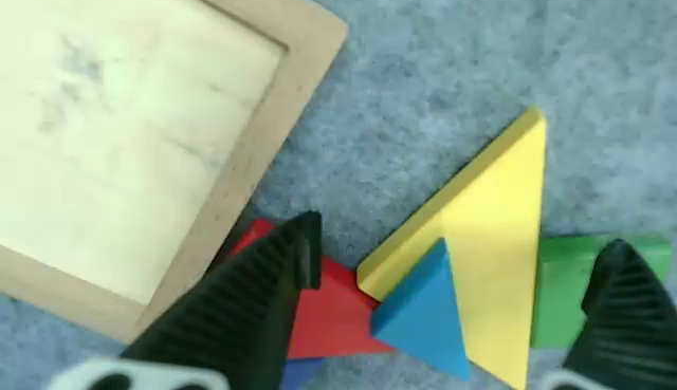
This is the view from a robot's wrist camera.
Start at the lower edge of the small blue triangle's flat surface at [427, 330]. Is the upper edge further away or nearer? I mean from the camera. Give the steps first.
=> Normal (right, down, forward): [0.07, 0.59, -0.81]
Result: Nearer.
